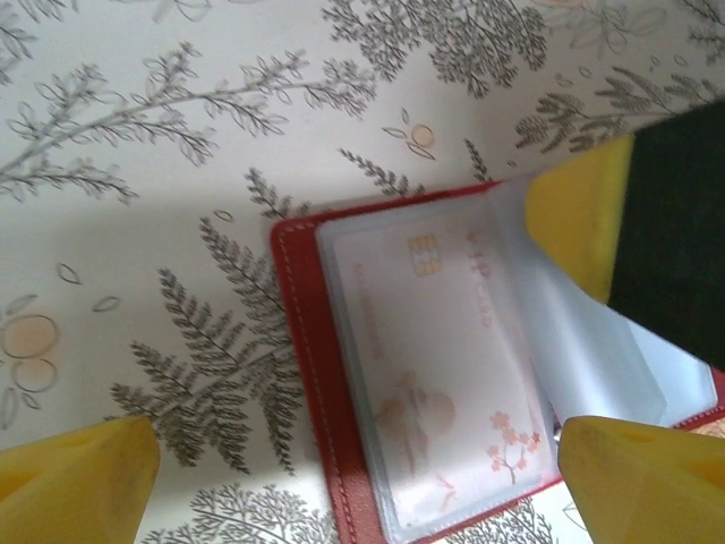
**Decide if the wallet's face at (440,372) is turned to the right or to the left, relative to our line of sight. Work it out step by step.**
Normal (right, down, forward): (0.26, -0.04, -0.96)
Result: To the right

